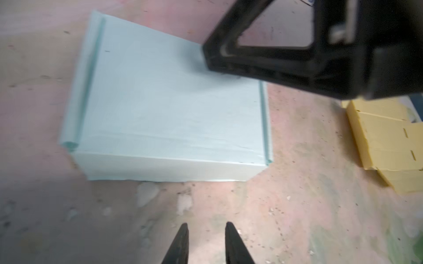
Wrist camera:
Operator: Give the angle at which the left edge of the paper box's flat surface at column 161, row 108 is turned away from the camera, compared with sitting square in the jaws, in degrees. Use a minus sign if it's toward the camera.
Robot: -18
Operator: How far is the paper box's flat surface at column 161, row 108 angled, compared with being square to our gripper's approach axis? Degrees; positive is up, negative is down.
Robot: 40
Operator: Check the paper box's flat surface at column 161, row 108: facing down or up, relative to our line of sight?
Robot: Up
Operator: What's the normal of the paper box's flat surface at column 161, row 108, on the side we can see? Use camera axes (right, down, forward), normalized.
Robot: (0.35, -0.30, -0.89)
